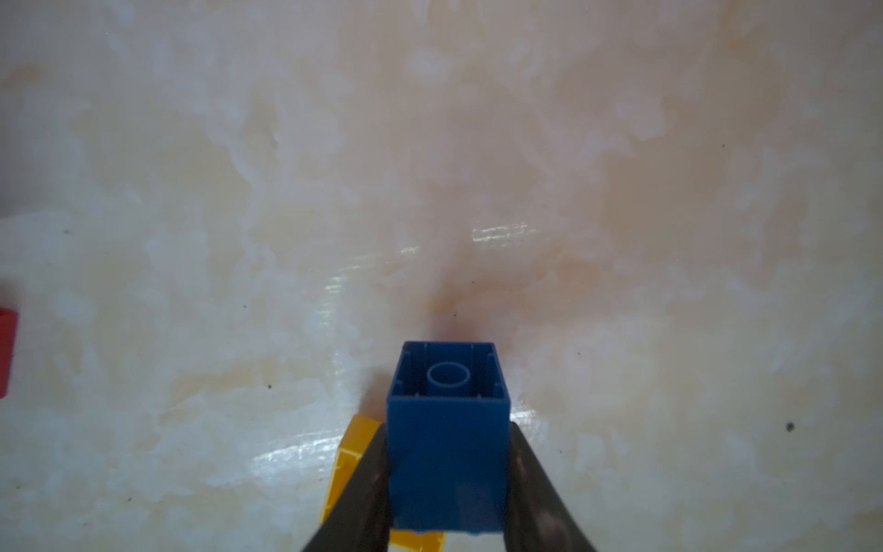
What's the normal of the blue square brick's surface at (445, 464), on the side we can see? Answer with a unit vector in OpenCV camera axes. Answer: (0.00, 0.13, -0.99)
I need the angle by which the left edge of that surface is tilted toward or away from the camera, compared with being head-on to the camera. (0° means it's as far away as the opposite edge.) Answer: 1° toward
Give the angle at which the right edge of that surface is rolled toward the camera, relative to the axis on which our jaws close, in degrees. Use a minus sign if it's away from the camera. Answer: 0
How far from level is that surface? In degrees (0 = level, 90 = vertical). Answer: 3°
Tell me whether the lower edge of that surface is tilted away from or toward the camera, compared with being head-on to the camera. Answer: away
